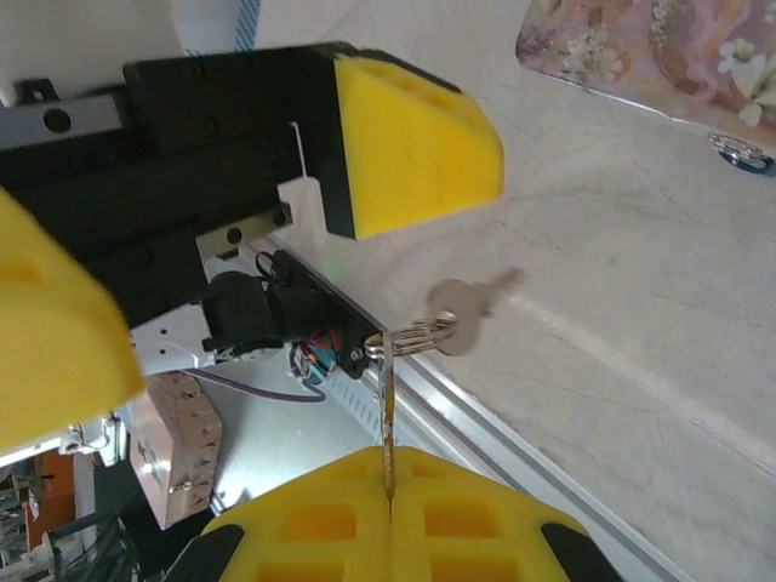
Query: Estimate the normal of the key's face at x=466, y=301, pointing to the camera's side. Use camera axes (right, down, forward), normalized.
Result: [-0.71, 0.11, -0.70]
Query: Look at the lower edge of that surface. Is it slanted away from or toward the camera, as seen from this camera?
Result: Away
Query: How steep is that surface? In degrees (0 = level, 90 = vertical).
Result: 1°
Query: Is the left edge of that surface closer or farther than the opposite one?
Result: Farther
